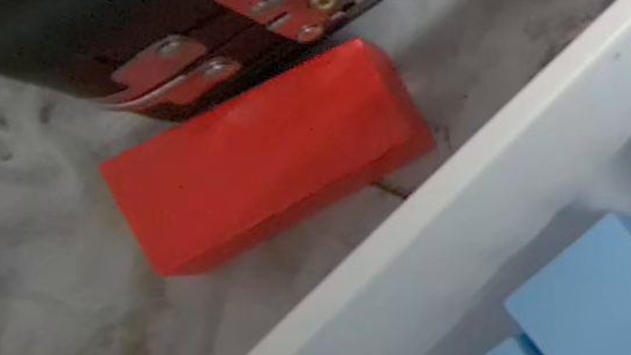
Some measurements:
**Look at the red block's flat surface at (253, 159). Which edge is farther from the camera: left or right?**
left

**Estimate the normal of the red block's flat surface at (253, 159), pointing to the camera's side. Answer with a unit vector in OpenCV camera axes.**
(-0.43, -0.05, -0.90)

